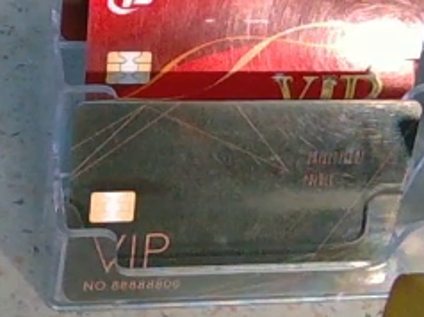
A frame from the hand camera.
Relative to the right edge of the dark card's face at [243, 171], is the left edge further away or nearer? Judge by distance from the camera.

Nearer.

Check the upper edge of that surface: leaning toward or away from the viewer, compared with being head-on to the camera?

Toward the viewer.

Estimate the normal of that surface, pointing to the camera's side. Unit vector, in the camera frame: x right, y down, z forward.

[0.31, 0.40, -0.86]

